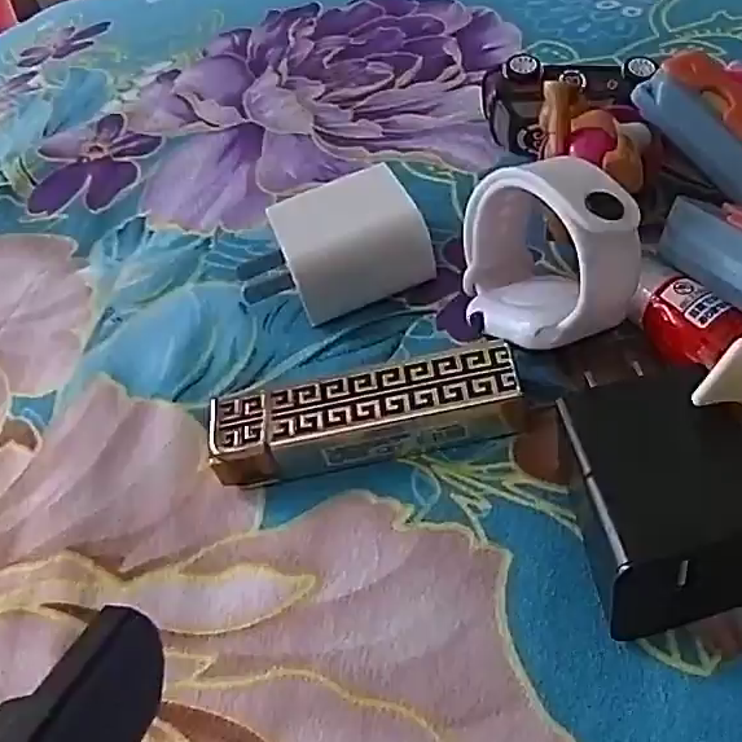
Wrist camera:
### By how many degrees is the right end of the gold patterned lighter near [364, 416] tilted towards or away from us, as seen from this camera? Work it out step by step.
Ends: right [520, 379]; left [207, 453]
Axis, left to right (right, down, forward): [0.97, -0.23, -0.08]
Result: towards by 6 degrees

